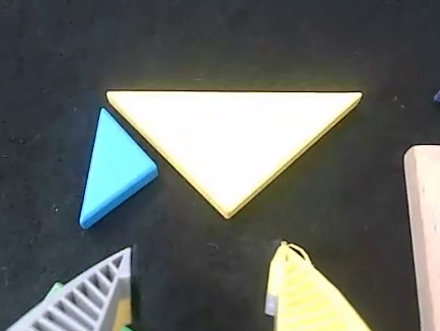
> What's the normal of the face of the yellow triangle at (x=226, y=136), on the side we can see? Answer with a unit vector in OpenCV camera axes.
[0.05, -0.41, -0.91]
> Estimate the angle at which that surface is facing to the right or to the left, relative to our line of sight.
4 degrees right
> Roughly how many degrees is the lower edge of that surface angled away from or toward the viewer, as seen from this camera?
28 degrees toward
